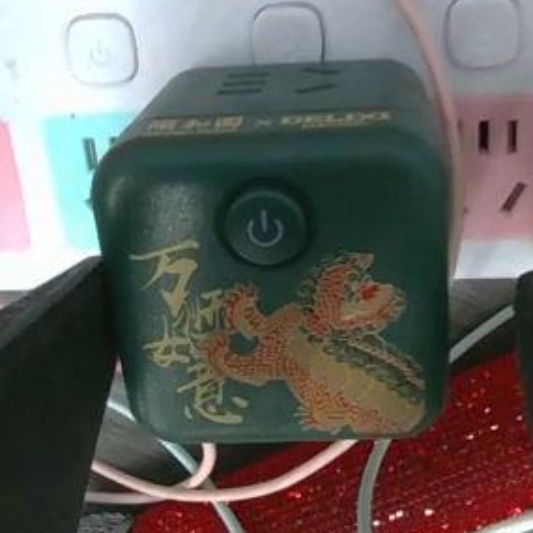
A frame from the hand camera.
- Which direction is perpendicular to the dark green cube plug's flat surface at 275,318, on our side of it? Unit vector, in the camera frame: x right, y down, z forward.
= [-0.15, 0.44, -0.89]
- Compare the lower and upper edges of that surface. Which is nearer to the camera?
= Upper.
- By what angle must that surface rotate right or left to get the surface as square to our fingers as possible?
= Turn it 5° right.
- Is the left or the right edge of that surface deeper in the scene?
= Left.
